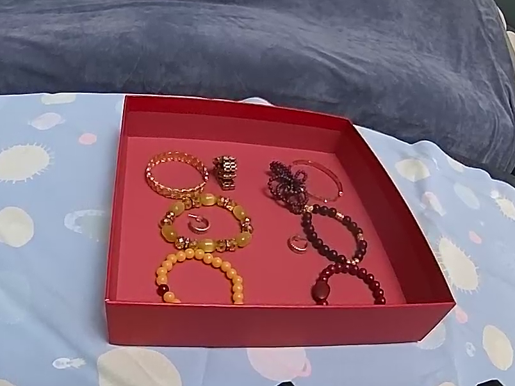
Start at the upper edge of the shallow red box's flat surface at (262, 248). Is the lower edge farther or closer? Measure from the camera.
closer
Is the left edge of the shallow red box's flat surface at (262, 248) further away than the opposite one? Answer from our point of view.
no
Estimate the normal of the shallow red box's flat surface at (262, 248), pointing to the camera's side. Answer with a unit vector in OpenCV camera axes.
[0.23, -0.76, -0.61]
